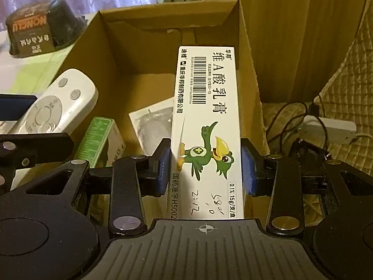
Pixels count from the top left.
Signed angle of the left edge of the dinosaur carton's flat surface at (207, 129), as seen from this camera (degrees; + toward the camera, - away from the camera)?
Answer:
0
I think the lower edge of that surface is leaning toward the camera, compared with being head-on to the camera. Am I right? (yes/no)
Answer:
Yes.
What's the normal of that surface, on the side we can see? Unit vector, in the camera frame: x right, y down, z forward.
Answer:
x=-0.07, y=-0.39, z=-0.92
